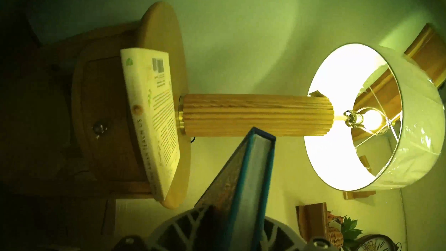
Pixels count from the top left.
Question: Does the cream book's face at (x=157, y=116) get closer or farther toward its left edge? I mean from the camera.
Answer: closer

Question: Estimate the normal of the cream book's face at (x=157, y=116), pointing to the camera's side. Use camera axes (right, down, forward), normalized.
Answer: (1.00, 0.00, 0.02)

